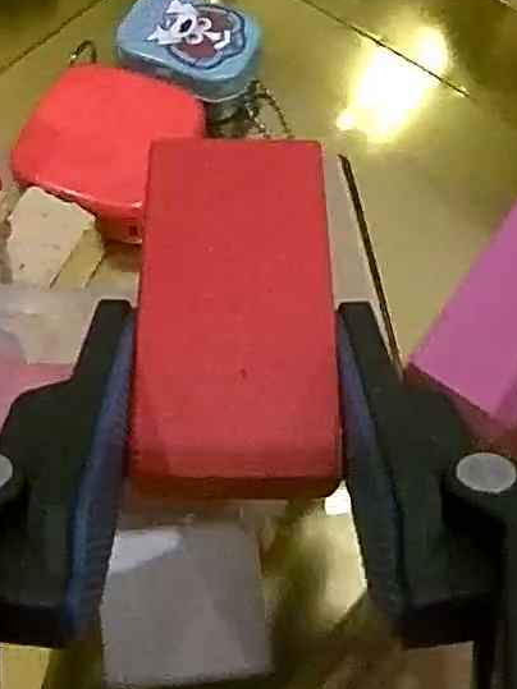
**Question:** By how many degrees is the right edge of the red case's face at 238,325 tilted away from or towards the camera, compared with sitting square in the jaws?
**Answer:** 1° towards the camera

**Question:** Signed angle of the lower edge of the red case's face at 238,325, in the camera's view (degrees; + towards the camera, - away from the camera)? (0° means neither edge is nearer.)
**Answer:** 22

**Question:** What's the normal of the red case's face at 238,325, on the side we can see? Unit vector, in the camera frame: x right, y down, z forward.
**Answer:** x=0.01, y=-0.34, z=-0.94

